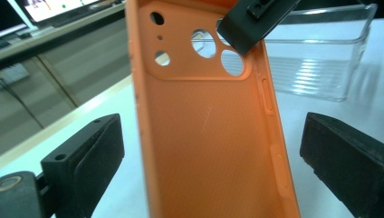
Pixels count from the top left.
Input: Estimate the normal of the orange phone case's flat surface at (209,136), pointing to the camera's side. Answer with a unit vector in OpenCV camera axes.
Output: x=0.34, y=-0.24, z=-0.91
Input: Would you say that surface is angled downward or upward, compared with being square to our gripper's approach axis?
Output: upward
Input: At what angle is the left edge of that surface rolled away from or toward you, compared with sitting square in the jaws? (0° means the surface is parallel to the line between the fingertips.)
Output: 20° toward me
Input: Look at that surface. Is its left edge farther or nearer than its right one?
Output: nearer
